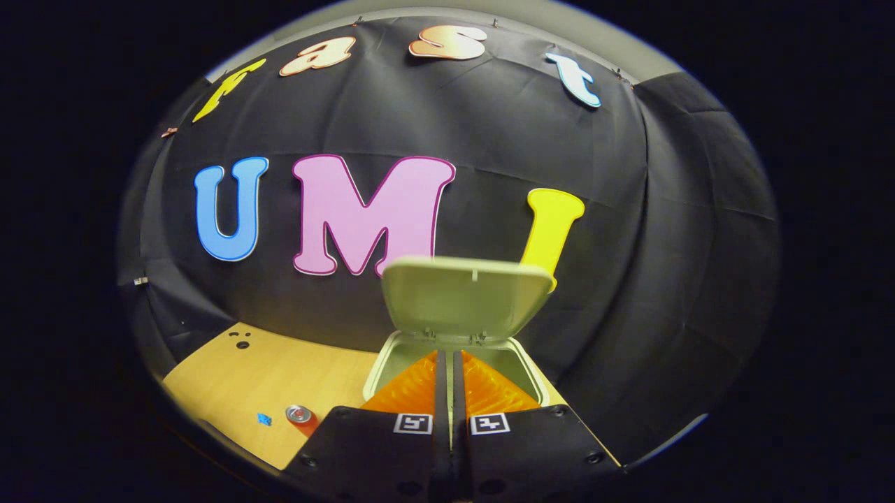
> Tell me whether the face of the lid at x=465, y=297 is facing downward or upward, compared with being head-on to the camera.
down
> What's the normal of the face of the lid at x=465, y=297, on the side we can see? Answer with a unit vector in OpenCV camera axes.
[-0.04, 0.65, -0.76]
